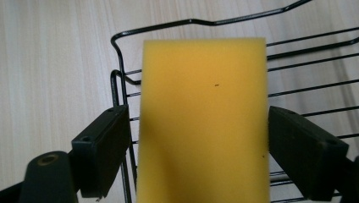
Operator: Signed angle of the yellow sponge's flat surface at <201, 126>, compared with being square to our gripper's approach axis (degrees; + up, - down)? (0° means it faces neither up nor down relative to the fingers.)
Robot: 24
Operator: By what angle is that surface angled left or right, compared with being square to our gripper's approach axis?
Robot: Left by 5°.
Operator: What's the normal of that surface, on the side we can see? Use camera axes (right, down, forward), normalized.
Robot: x=-0.08, y=-0.11, z=-0.99
